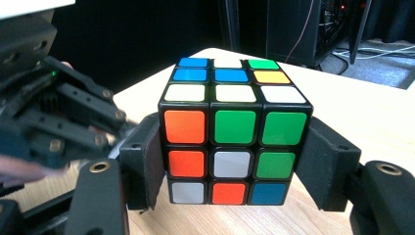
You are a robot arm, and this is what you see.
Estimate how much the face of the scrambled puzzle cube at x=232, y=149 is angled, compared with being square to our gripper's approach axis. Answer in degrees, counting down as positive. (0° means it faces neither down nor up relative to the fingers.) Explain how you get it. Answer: Normal (right, down, forward): (0.00, 0.47, -0.88)
Fingers: (-0.01, -0.29, 0.96)
Result: 11
